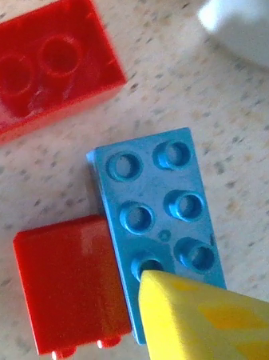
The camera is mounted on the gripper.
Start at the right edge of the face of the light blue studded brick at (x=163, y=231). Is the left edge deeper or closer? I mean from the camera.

Closer

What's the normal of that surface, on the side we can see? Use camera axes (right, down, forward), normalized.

x=0.23, y=-0.01, z=-0.97

